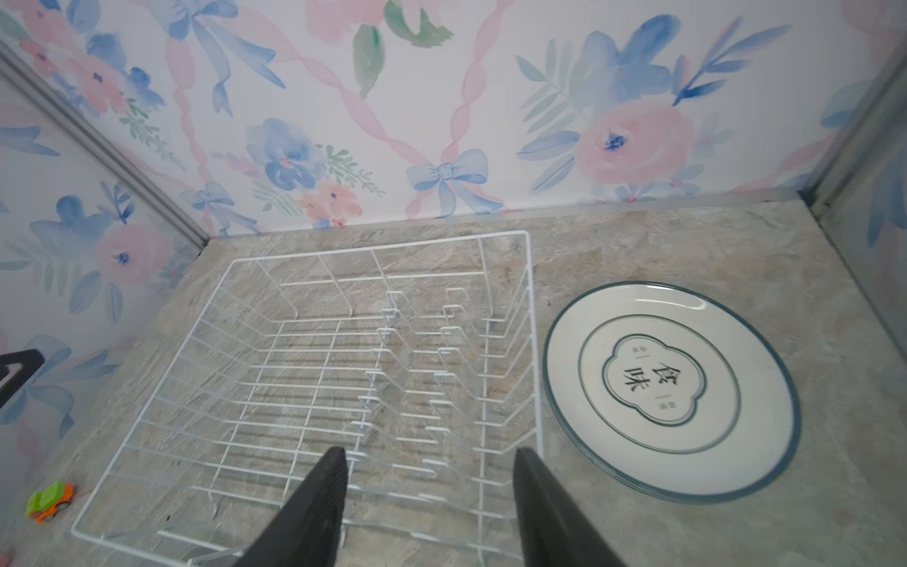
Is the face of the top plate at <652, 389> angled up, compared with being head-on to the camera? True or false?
true
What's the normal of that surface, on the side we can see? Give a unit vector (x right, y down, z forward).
x=-0.22, y=-0.59, z=-0.78
